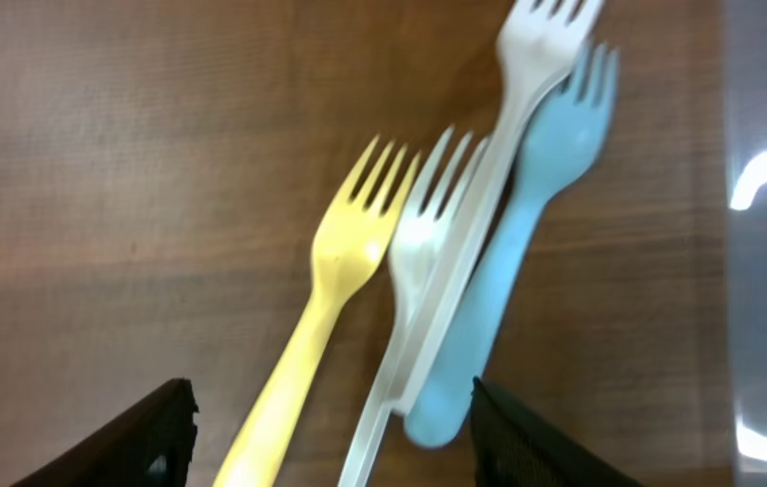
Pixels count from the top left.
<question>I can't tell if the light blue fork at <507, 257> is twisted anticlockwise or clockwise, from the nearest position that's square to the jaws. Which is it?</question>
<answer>clockwise</answer>
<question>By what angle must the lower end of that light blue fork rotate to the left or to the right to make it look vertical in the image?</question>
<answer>turn it to the right by 25°</answer>
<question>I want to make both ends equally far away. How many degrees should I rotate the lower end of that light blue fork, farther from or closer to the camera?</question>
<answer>turn it closer to the camera by 4°</answer>
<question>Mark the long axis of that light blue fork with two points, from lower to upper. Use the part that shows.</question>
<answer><418, 445> and <605, 45></answer>
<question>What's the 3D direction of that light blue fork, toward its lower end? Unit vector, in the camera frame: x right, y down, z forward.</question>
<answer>x=-0.37, y=0.92, z=0.14</answer>
